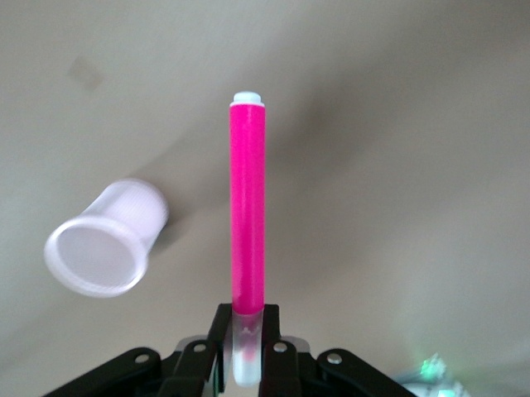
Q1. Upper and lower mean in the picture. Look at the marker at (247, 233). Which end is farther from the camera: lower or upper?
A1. lower

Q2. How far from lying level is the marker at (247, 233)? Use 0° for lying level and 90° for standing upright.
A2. 17°

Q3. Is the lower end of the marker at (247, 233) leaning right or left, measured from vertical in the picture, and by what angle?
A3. 1° left

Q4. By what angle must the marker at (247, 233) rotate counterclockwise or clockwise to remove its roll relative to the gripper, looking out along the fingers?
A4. turn it 2° counterclockwise

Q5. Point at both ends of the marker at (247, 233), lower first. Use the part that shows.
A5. (246, 385) and (249, 92)

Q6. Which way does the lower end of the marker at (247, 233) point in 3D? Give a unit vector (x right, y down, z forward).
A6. (-0.02, 0.98, 0.19)

